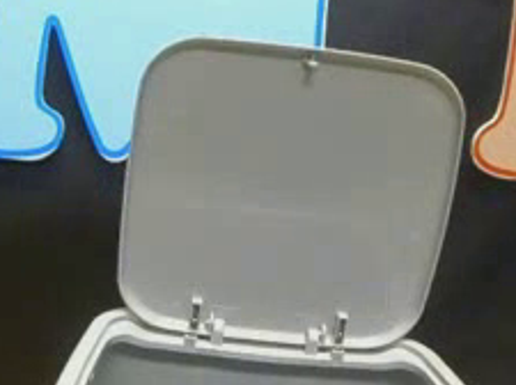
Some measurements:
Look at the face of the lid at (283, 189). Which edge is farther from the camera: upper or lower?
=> the lower edge
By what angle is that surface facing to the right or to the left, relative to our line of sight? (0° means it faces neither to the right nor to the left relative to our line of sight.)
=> 5 degrees to the right
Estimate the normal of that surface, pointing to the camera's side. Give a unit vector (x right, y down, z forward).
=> (0.06, 0.27, -0.96)
